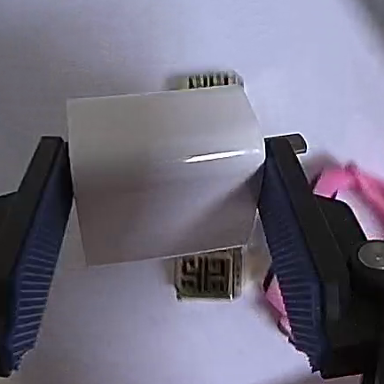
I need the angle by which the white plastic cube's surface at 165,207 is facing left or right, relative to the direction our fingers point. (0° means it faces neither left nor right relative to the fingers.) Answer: right by 4°
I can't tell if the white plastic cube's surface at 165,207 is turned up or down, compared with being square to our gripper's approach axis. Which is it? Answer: down
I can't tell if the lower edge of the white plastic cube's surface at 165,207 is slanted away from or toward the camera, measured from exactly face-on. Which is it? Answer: away
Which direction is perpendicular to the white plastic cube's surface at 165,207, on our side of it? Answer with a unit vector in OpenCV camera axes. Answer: (0.12, 0.73, -0.67)
